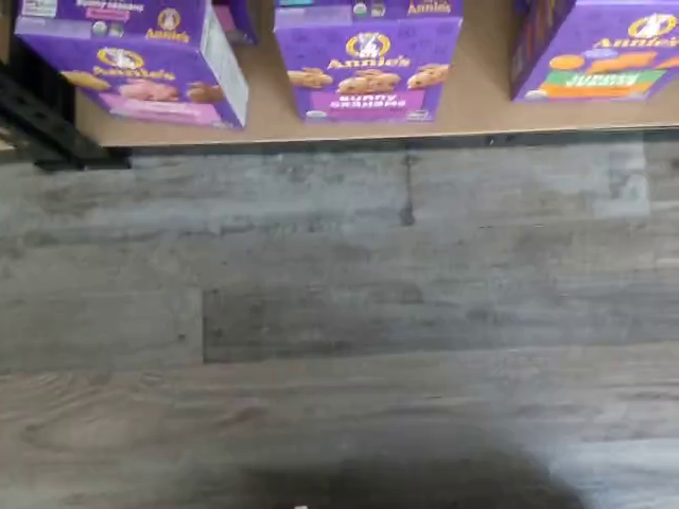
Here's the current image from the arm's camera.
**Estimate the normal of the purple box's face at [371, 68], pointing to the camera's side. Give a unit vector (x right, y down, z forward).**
[0.01, 0.99, -0.16]

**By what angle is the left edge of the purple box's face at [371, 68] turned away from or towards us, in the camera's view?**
3° towards us

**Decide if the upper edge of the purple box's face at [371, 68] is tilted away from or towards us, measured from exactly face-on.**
towards us

